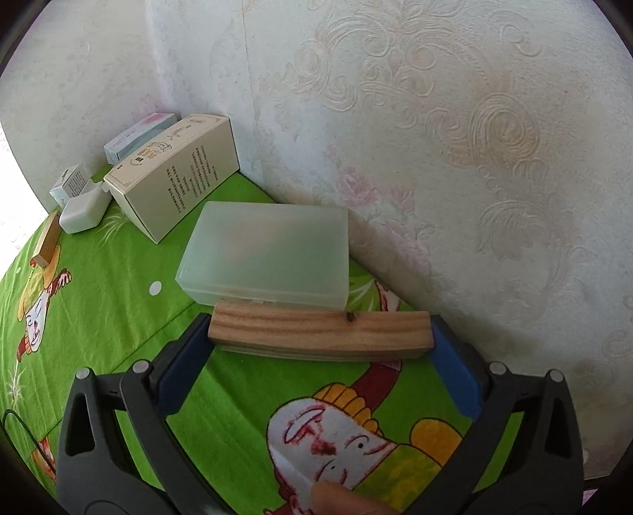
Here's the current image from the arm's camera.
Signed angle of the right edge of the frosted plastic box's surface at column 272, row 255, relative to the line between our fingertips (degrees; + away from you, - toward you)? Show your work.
Normal (right, down, forward): [0.03, -0.53, -0.85]
Line between the fingertips: [1.00, 0.00, -0.01]
Result: 2
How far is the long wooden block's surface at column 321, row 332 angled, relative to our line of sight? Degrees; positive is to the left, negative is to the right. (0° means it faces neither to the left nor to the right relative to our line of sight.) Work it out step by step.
Normal (right, down, forward): [0.02, -0.55, -0.83]
Result: -3
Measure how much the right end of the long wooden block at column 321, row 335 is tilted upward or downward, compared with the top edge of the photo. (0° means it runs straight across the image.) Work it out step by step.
Ends: right column 433, row 335; left column 209, row 322
Result: down by 3 deg
